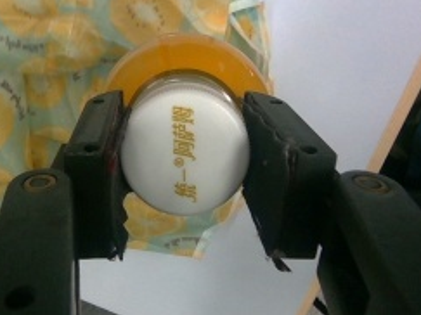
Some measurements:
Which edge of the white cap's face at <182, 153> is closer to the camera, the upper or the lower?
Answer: Upper.
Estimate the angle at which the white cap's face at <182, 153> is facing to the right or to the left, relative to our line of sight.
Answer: Right by 1 degree.
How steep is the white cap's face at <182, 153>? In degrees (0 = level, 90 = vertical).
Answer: 4 degrees.
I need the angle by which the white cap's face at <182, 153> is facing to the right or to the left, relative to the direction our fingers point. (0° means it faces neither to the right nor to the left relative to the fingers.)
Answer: Left by 4 degrees.
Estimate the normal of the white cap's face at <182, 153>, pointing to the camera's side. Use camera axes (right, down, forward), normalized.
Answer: (0.09, 0.32, -0.94)
